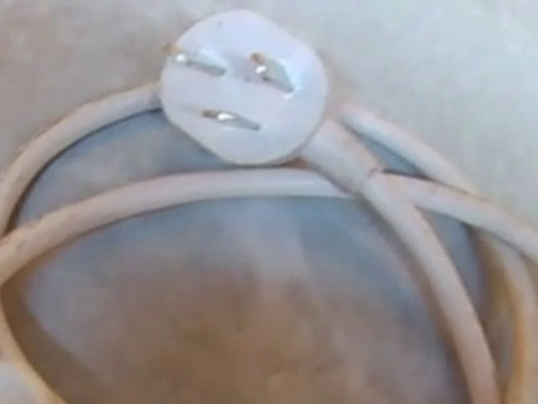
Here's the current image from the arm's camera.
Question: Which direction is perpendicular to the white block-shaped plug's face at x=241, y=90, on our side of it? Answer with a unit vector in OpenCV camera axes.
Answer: (-0.11, -0.10, -0.99)

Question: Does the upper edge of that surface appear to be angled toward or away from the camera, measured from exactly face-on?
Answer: away

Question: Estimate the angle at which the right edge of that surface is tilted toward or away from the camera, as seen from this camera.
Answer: 9 deg toward

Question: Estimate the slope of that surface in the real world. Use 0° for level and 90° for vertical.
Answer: 33 deg

